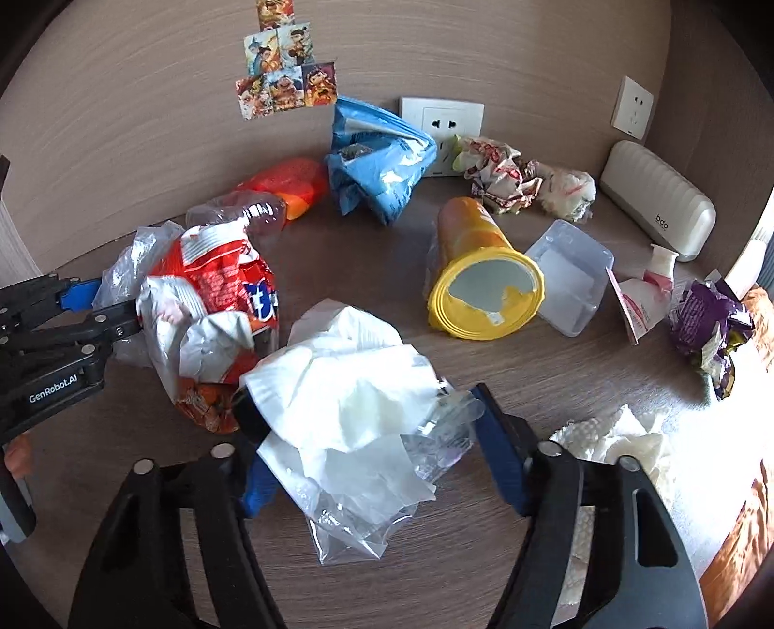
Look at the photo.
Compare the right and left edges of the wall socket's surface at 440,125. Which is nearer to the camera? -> the left edge
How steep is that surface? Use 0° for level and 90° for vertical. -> 88 degrees
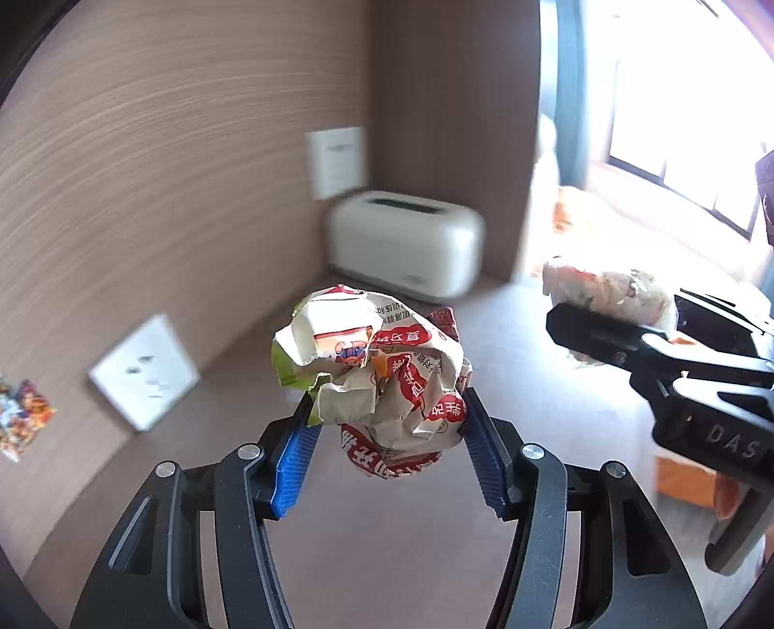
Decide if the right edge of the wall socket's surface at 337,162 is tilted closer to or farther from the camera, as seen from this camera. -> farther
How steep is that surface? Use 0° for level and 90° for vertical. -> 88 degrees
